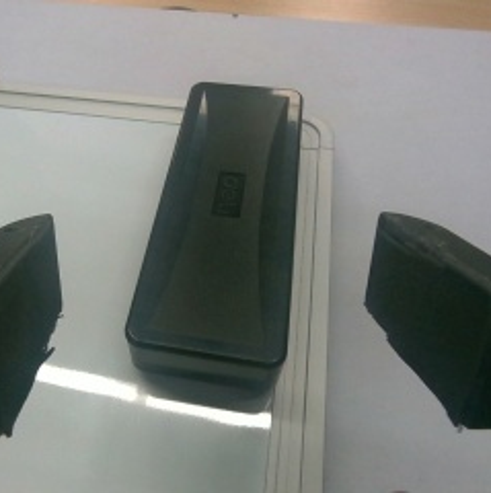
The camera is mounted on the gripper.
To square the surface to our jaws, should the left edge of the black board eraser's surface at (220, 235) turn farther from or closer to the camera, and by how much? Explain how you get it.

Normal (right, down, forward): [0.10, -0.53, -0.84]
Line between the fingertips: [0.99, 0.01, 0.15]
Result: turn it 1 deg closer to the camera

